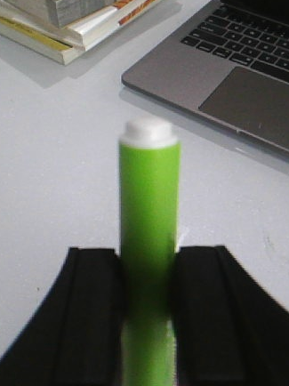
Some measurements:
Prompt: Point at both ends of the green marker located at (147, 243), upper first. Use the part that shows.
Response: (147, 117) and (148, 385)

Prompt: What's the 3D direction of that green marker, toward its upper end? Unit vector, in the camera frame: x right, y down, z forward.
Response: [-0.01, -0.91, -0.42]

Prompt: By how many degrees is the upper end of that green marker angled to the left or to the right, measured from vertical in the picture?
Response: 0 deg.

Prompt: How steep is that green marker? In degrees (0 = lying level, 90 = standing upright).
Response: 63 deg.

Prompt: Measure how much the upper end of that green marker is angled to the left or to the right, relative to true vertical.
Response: To the left by 5 deg.

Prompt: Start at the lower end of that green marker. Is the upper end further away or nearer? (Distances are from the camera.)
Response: Nearer.

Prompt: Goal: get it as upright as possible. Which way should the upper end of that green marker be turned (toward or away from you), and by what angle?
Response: Turn it toward me by 27 deg.

